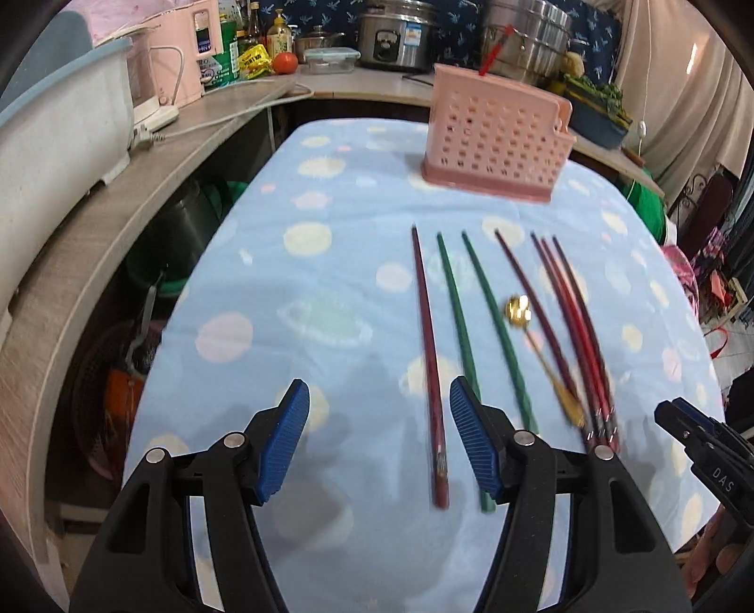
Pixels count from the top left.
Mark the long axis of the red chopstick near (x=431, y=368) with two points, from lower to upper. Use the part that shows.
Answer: (x=442, y=509) and (x=413, y=225)
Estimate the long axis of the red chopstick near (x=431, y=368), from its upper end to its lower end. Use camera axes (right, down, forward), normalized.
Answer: [0.01, 0.83, -0.56]
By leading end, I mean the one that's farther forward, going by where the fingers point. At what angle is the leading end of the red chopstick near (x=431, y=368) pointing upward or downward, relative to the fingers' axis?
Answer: 40° up
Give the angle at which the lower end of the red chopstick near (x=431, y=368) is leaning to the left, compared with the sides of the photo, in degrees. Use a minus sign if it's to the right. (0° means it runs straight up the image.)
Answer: -6
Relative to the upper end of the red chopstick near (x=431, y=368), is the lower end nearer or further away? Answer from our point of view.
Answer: nearer
